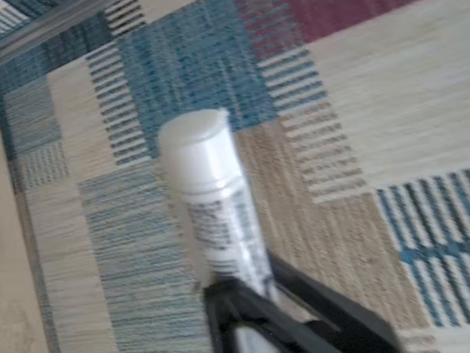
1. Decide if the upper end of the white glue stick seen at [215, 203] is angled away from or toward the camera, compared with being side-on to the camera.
toward
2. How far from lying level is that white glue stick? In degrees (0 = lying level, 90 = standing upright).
2°
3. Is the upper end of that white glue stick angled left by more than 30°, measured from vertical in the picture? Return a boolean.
false
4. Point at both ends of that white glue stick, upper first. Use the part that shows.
[182, 114] and [252, 303]
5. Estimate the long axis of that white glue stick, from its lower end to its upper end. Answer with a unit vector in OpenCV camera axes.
x=-0.27, y=-0.85, z=-0.45
